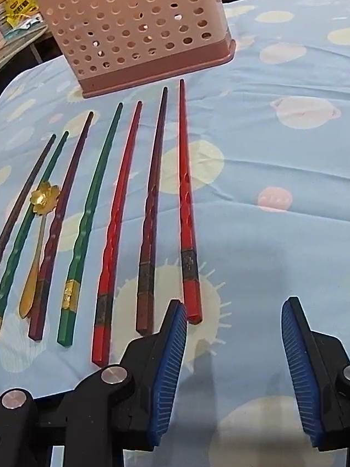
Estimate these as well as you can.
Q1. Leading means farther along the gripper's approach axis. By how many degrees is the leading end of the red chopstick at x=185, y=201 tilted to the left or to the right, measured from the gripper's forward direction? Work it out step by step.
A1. Ends: upper x=182, y=79; lower x=193, y=324
Axis, lower to upper (right, down, forward): x=-0.02, y=-0.78, z=0.63
Fingers: x=0.16, y=-0.28, z=0.95
Result: 9 deg left

